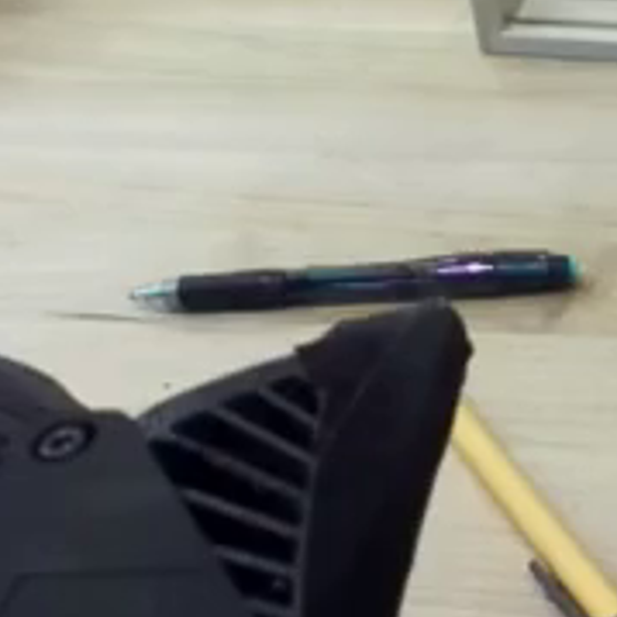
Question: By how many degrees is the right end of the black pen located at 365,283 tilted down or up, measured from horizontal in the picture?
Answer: up by 4°

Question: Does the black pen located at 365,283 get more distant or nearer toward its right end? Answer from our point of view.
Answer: nearer

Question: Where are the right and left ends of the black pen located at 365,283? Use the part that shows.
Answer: 577,269 and 132,298

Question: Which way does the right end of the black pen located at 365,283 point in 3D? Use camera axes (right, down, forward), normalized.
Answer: [0.96, -0.06, -0.29]

